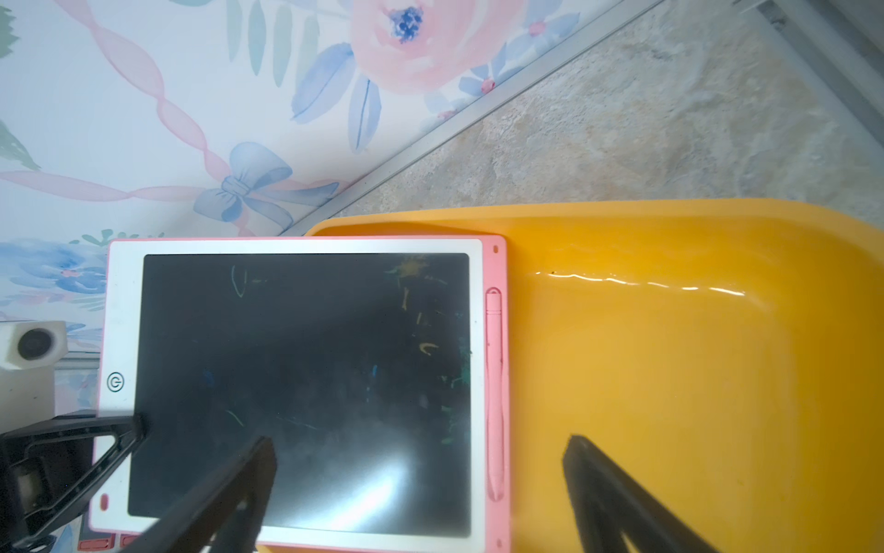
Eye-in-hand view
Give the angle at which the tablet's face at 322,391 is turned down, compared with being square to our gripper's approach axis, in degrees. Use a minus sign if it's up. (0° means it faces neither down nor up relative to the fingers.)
-30
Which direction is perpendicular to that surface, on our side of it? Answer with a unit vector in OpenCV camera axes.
(-0.01, -0.06, -1.00)
